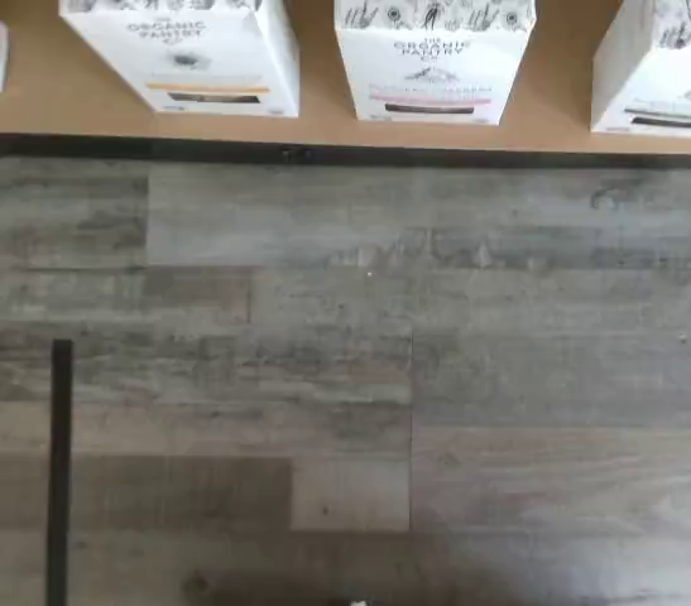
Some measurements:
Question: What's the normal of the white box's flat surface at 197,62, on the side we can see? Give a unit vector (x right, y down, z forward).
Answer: (-0.02, 0.99, -0.10)

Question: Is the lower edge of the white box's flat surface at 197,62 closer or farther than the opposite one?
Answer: Farther

